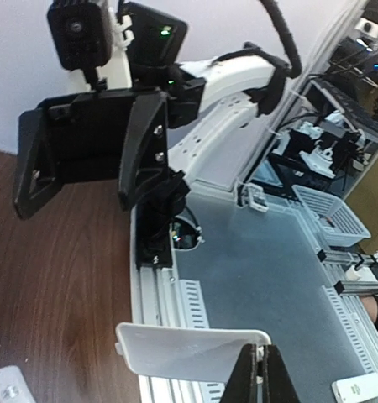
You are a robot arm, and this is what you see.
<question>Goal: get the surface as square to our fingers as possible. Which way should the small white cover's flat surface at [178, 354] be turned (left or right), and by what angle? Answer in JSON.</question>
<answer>{"turn": "left", "degrees": 2}</answer>
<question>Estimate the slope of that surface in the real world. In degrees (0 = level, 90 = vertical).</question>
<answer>72°</answer>
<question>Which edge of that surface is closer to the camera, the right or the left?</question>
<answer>The right edge</answer>
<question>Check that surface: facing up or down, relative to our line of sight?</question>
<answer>Down</answer>
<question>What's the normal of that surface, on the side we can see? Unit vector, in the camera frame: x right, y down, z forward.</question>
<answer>x=-0.20, y=0.21, z=-0.96</answer>
